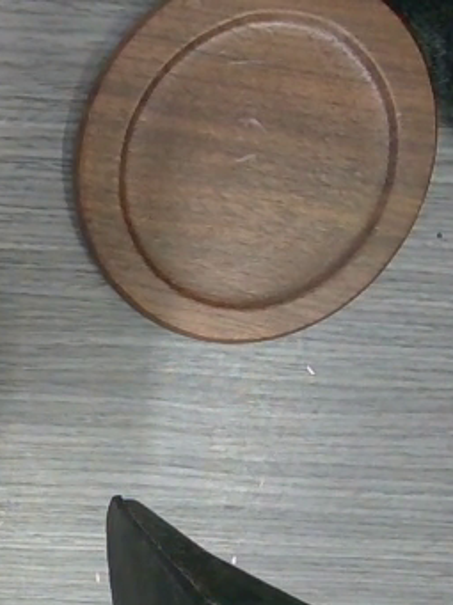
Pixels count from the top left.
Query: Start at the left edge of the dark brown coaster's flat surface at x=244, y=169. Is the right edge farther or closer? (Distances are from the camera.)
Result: farther
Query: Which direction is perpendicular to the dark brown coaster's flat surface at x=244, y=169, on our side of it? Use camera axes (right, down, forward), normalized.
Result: (0.30, 0.19, -0.93)
